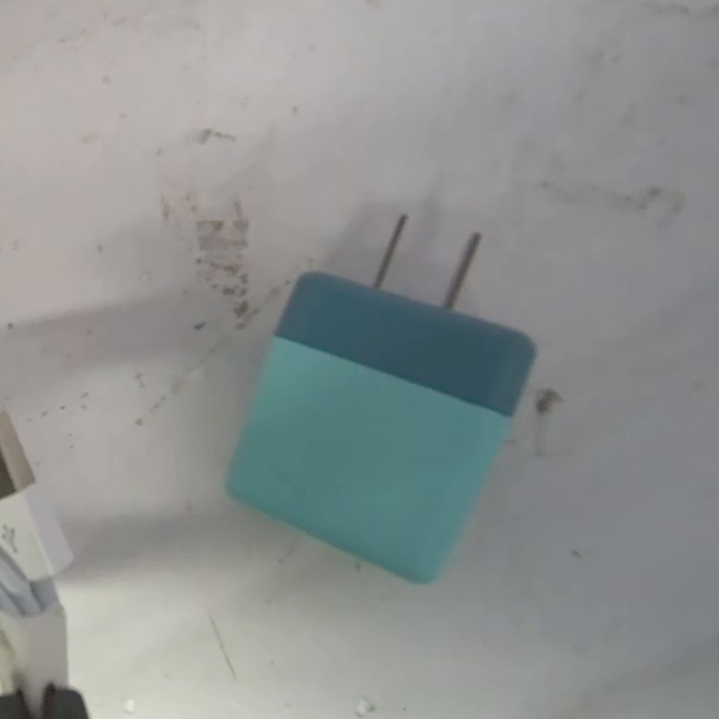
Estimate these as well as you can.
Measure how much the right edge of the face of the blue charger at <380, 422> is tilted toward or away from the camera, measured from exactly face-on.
away by 5 deg
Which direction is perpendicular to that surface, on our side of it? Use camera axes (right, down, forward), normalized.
[0.07, -0.15, -0.99]
